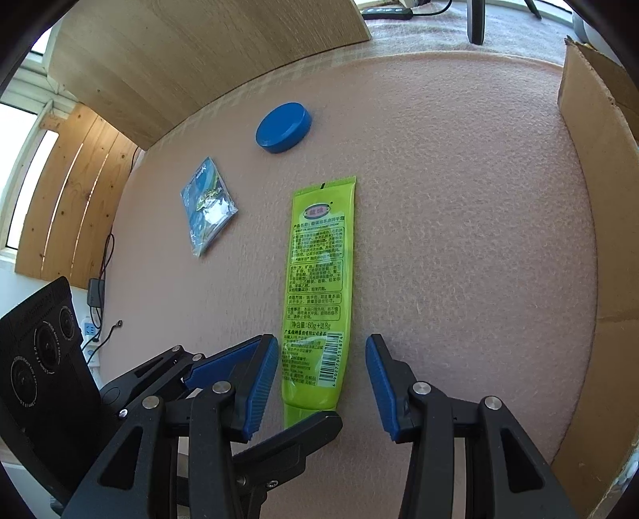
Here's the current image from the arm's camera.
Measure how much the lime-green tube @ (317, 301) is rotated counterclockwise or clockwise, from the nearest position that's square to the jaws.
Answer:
clockwise by 4°
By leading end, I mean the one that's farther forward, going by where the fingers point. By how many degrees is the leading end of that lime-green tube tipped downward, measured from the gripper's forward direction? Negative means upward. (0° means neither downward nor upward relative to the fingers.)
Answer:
-62
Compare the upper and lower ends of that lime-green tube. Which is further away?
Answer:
the upper end
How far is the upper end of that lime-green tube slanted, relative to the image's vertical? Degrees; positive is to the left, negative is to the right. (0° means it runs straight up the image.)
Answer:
-4
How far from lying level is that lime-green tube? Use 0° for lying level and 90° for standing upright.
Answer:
4°
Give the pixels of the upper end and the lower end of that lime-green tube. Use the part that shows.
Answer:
(325, 173) and (308, 429)
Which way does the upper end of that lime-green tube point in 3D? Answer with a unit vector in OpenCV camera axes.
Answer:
[0.07, -0.95, 0.29]
